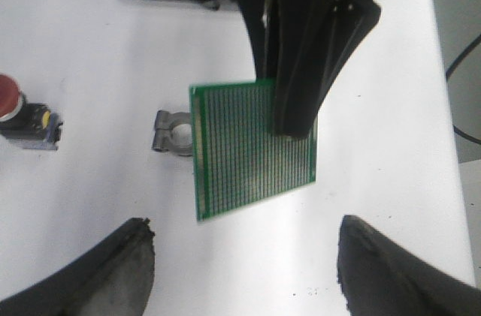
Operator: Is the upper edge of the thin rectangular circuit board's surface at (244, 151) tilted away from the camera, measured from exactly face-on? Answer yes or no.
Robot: No
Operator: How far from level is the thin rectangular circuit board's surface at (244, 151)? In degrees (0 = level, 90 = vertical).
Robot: 51 deg
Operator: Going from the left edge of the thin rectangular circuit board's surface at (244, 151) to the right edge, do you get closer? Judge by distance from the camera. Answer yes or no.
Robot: No
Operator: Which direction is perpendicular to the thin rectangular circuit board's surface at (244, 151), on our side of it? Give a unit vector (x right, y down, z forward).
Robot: [0.63, 0.21, -0.75]
